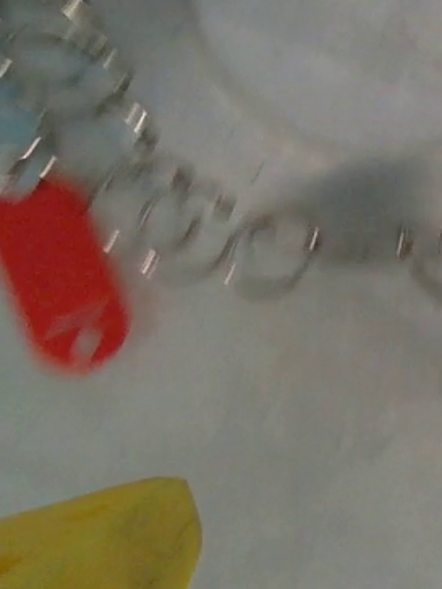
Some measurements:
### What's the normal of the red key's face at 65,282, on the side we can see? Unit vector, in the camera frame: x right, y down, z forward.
x=-0.26, y=0.02, z=-0.97

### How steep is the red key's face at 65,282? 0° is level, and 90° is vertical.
8°

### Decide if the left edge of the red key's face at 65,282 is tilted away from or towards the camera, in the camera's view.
away

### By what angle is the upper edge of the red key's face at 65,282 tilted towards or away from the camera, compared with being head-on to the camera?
0°

